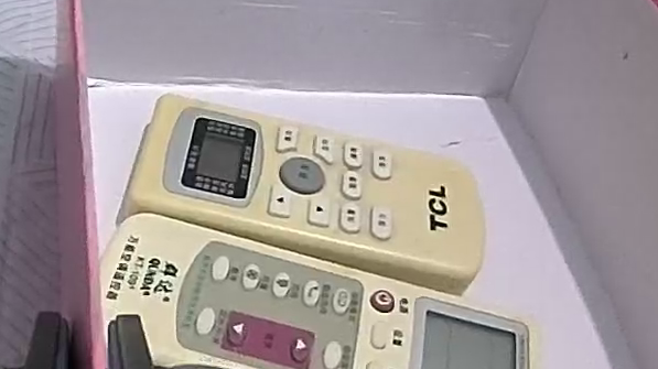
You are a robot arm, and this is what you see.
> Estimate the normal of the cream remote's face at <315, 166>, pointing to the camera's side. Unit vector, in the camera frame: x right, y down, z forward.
[0.27, -0.67, -0.69]
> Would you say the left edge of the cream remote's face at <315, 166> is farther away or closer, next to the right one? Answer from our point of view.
closer
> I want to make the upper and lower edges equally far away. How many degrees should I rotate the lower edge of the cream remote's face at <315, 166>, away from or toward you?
turn it 45° away from me
